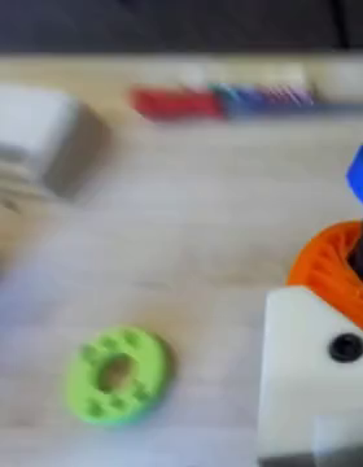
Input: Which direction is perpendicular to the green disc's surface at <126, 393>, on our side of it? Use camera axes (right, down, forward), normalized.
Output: x=-0.37, y=-0.44, z=-0.82
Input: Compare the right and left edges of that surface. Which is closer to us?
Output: the right edge
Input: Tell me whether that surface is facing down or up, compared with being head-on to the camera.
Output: up
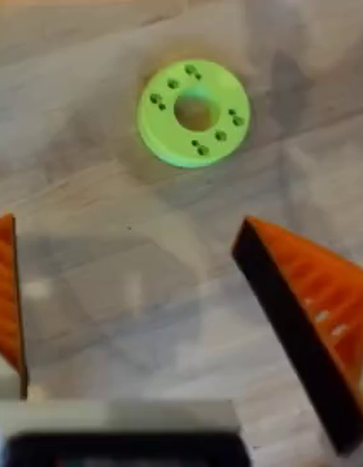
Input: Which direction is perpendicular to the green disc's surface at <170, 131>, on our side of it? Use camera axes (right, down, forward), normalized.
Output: x=0.36, y=-0.26, z=-0.90
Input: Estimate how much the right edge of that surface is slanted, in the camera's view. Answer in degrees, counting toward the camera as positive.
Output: -21
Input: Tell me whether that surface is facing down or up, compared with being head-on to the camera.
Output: up
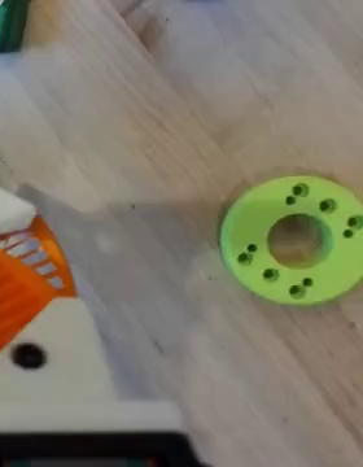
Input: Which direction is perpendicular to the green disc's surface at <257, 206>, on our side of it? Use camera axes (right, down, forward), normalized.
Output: x=0.13, y=0.05, z=-0.99
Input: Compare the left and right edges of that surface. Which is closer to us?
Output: the left edge
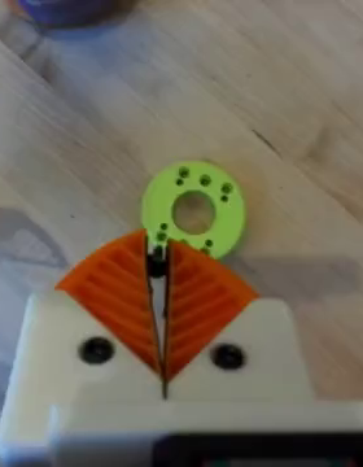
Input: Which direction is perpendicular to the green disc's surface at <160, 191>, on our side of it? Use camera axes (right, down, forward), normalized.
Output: x=0.02, y=-0.03, z=-1.00
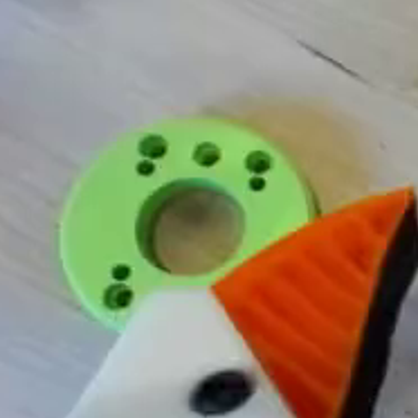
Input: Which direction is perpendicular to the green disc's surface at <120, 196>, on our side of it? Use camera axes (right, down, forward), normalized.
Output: x=-0.16, y=-0.21, z=-0.96
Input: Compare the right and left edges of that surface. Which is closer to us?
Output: the right edge
